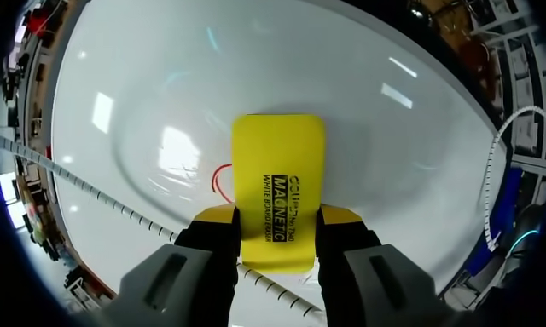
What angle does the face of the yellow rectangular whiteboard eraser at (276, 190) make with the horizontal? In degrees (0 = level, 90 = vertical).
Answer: 2 degrees
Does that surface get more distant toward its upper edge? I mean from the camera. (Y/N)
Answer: N
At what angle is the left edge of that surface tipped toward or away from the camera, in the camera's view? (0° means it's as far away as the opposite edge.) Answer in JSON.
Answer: {"direction": "none", "degrees": 0}
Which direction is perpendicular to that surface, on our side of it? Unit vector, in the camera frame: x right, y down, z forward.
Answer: x=-0.03, y=0.20, z=-0.98
